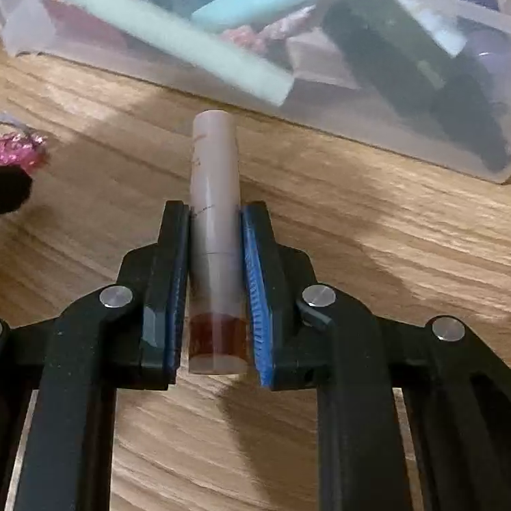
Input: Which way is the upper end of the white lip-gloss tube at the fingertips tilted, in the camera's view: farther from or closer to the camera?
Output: farther from the camera
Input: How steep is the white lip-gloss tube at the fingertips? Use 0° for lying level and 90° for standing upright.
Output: 3°
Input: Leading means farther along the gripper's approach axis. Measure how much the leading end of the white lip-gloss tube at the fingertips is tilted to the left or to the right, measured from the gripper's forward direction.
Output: 1° to the left
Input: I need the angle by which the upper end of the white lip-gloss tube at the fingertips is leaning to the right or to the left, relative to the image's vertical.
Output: 2° to the left
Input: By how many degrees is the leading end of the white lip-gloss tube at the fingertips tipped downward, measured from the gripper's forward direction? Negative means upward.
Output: -30
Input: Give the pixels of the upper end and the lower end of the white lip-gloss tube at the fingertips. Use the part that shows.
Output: [212, 110] and [220, 376]
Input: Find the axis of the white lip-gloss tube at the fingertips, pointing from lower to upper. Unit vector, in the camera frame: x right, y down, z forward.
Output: [-0.08, -0.90, 0.42]
